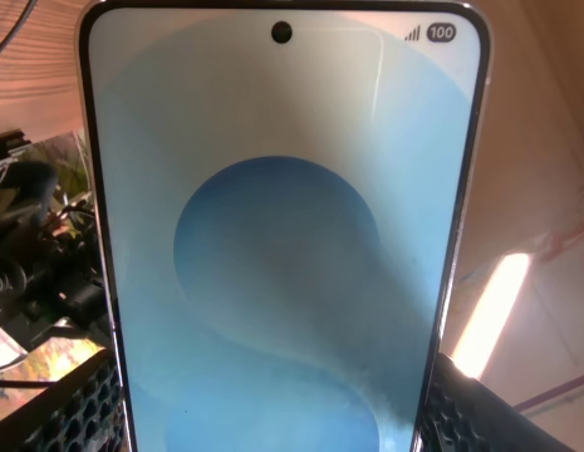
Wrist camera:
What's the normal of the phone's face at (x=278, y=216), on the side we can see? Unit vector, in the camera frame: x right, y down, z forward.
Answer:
[0.03, 0.34, -0.94]
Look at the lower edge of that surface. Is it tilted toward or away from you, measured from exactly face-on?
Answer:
away from me
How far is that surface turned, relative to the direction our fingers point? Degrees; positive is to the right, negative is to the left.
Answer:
-1
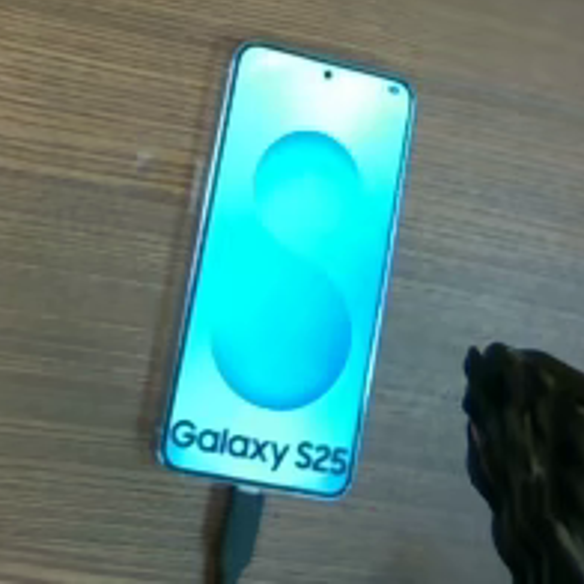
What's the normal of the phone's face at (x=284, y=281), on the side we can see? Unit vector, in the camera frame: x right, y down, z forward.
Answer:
[0.40, 0.11, -0.91]
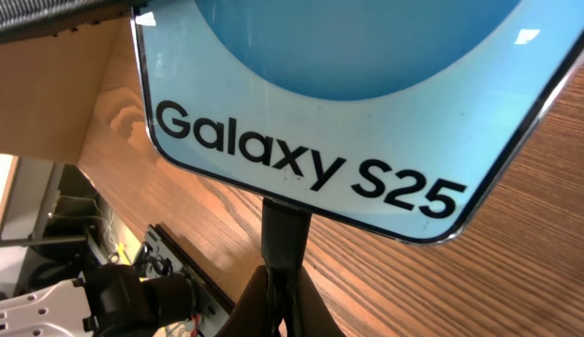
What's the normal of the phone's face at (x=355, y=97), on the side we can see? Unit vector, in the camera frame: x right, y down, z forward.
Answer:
[-0.28, 0.47, -0.84]
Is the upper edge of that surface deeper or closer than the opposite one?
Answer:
closer
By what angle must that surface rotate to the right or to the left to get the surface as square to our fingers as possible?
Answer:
turn it 18 deg to the right
